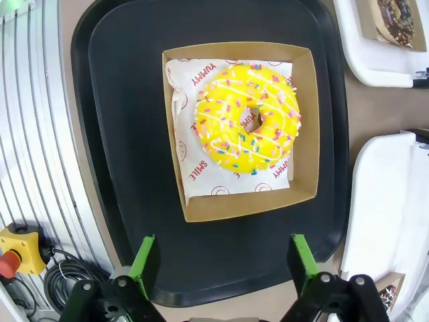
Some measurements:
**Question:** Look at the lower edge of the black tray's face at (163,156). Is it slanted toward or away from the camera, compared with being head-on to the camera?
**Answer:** Away

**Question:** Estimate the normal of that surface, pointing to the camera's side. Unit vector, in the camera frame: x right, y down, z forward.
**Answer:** [0.16, 0.20, -0.97]

